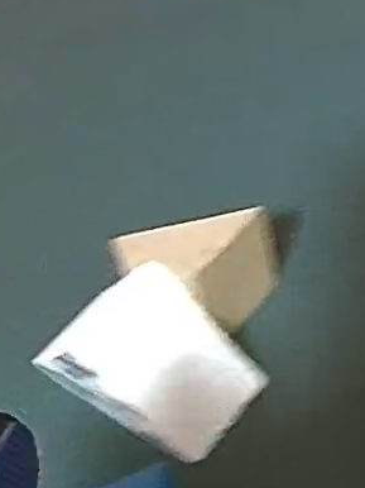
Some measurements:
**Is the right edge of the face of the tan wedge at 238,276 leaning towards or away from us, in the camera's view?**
Away from us

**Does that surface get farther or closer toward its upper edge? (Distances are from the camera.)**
Closer

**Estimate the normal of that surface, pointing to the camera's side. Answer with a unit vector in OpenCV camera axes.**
[0.70, 0.39, -0.60]

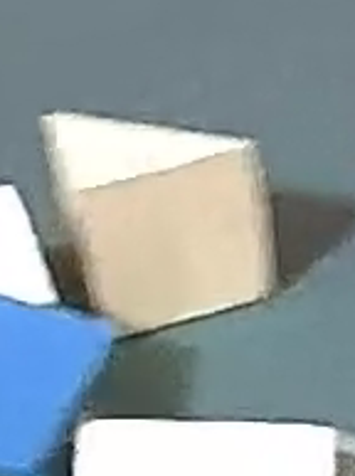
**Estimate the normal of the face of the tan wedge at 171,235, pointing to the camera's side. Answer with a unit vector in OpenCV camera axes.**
[0.26, 0.48, -0.84]

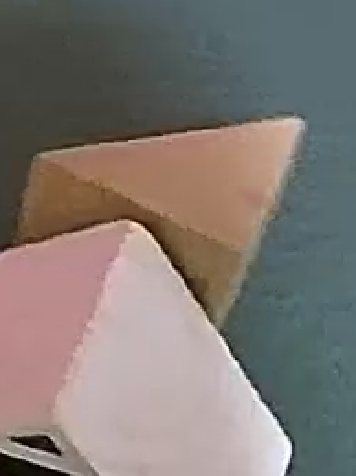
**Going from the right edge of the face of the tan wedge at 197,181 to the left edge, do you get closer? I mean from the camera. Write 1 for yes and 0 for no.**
1

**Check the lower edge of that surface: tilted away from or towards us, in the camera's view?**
Towards us

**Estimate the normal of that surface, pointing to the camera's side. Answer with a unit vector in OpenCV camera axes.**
[0.22, -0.59, -0.78]

